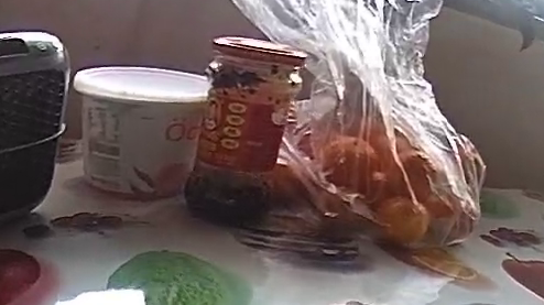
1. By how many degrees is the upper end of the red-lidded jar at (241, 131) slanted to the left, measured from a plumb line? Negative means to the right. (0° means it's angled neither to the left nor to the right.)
-1
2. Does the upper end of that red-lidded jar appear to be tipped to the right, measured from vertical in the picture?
yes
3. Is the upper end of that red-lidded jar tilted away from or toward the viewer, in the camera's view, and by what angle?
toward by 15 deg
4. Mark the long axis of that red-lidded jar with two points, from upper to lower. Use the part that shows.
(262, 38) and (223, 224)
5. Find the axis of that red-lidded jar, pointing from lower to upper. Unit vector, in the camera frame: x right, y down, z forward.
(0.20, -0.94, -0.28)
